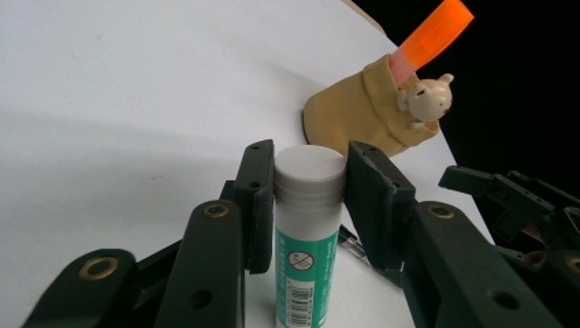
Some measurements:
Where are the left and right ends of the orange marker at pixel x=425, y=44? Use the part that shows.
x=389, y=76 and x=466, y=7
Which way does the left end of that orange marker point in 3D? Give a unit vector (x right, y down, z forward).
[-0.56, 0.51, 0.65]
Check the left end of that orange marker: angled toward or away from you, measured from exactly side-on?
away from me
